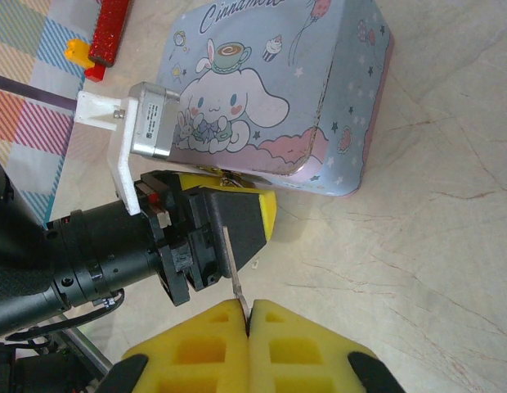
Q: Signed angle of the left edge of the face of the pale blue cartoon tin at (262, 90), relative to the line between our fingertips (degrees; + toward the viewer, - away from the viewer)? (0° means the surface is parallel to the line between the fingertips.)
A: -40
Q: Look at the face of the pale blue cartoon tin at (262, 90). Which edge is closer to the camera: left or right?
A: right
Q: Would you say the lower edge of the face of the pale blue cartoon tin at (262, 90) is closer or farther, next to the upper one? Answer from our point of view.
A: closer
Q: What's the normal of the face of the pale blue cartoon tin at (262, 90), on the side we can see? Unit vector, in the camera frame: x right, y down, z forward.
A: [-0.63, -0.17, -0.76]
